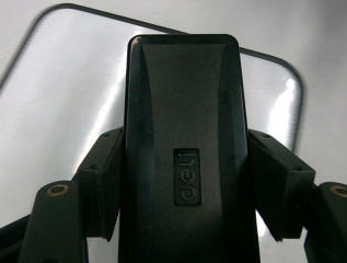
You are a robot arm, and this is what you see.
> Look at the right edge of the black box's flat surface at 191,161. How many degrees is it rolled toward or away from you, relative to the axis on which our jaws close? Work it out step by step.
Normal (right, down, forward): [0.06, -0.25, -0.97]
Line between the fingertips: [1.00, 0.00, 0.04]
Result: away from me by 1°
